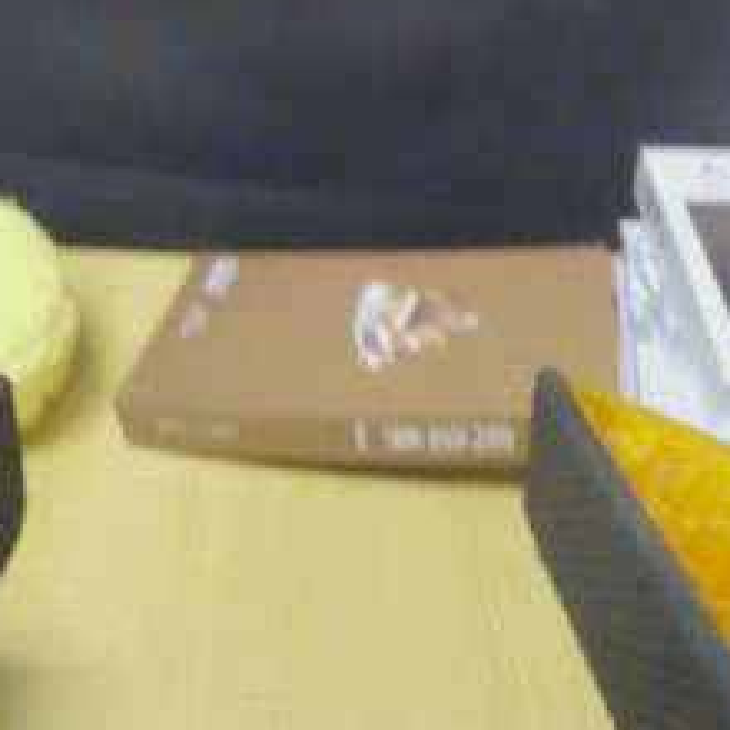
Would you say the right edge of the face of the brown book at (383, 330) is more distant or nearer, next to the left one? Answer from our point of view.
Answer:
nearer
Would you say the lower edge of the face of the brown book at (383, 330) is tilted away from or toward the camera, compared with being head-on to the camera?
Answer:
toward
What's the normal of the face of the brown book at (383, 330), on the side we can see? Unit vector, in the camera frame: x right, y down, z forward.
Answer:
[-0.11, -0.76, -0.64]
